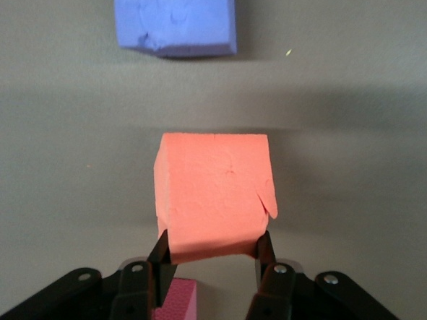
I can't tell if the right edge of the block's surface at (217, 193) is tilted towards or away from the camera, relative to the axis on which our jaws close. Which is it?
away
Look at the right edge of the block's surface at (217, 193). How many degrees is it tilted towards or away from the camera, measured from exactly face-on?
13 deg away
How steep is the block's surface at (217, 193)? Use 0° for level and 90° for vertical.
34 deg
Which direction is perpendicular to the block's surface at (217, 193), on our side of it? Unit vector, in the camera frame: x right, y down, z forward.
(0.21, -0.20, -0.96)
